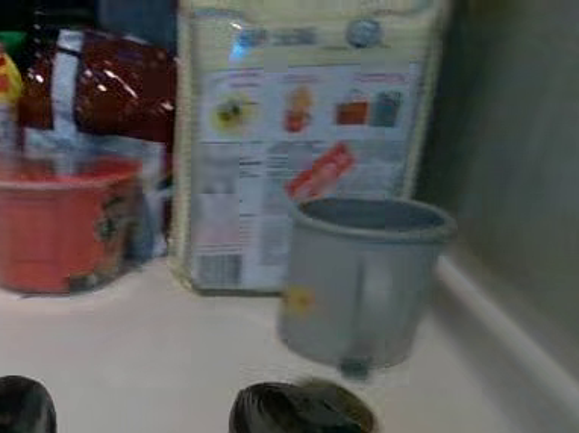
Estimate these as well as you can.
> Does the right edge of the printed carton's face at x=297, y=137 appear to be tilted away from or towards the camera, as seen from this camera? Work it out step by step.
Normal (right, down, forward): x=0.15, y=0.25, z=-0.96
Result: Away
